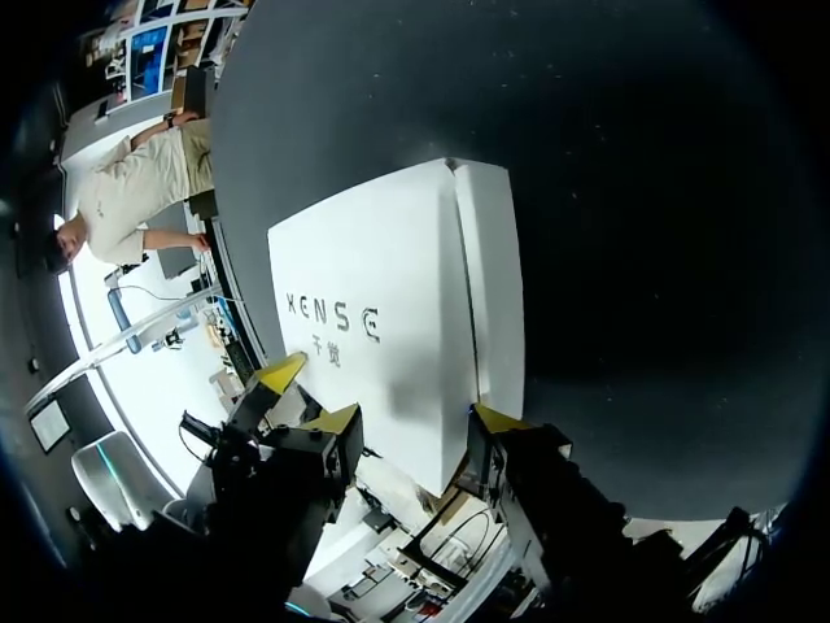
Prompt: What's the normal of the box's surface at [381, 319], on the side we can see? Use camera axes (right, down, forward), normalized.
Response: (-0.68, 0.22, -0.70)

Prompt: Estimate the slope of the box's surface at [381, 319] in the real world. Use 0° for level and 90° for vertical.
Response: 9 degrees

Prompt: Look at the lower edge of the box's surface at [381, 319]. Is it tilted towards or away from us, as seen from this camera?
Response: away from us

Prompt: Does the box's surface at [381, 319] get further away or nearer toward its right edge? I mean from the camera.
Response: nearer

